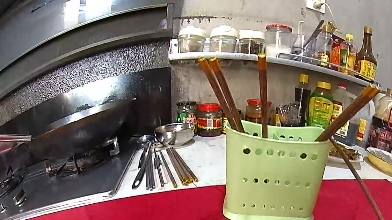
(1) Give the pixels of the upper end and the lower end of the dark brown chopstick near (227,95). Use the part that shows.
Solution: (212,57) and (241,133)
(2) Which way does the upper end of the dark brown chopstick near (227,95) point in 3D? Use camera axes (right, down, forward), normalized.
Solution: x=-0.39, y=-0.73, z=-0.57
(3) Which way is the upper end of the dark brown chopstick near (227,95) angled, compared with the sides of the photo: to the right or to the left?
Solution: to the left
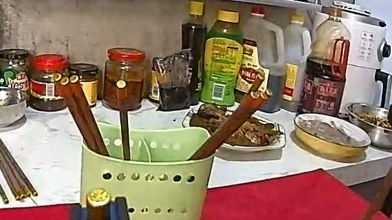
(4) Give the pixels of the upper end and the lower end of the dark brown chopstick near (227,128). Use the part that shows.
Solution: (261,92) and (193,163)
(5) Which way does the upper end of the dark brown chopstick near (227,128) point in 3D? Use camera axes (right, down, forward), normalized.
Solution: x=0.53, y=-0.61, z=-0.59
